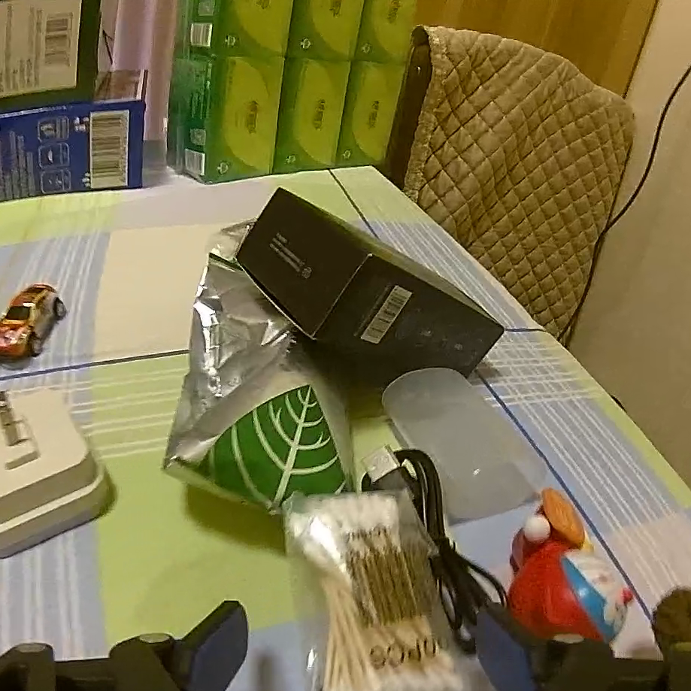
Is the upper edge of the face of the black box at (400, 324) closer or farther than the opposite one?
Closer
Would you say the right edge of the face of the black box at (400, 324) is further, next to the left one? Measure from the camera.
Yes
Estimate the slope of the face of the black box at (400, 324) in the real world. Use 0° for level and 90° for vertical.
88 deg
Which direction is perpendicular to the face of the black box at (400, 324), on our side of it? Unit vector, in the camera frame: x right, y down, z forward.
(0.56, 0.52, -0.64)
